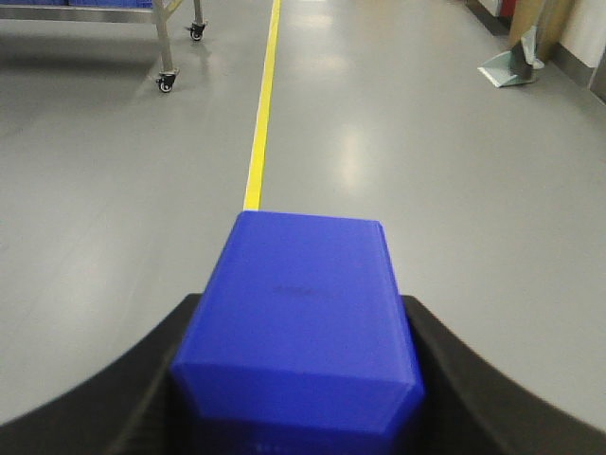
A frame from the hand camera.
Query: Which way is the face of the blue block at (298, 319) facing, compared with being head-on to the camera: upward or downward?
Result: up
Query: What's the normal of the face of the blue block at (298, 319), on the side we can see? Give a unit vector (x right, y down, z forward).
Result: (0.05, -0.86, -0.50)
